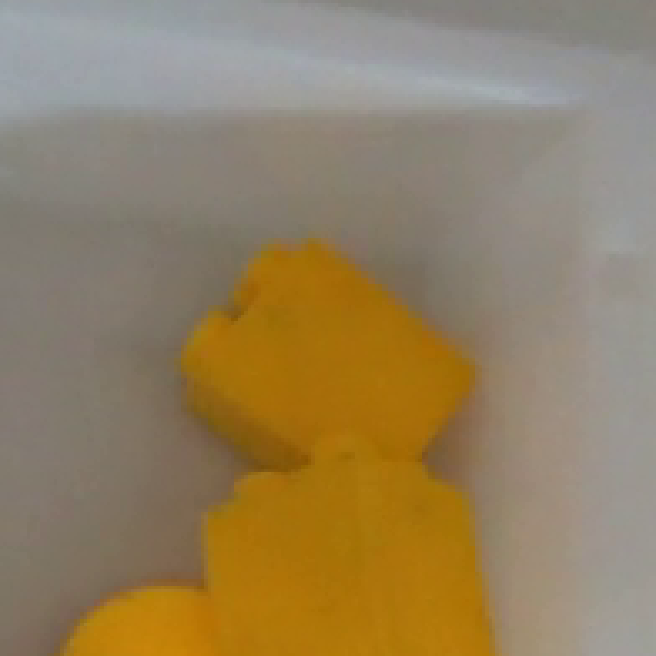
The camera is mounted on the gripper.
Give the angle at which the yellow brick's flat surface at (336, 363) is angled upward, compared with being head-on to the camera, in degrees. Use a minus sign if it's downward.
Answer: 13
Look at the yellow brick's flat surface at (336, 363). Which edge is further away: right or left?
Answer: Right.
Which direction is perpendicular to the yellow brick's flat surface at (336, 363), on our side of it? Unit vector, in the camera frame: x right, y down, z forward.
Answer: x=0.14, y=-0.24, z=-0.96
